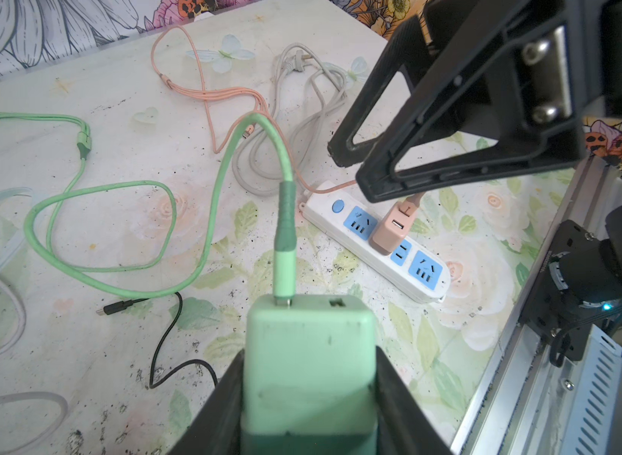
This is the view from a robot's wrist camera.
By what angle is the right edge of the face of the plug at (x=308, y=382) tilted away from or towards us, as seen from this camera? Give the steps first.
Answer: Normal (right, down, forward): [0.04, -0.06, -1.00]
Result: 2° away
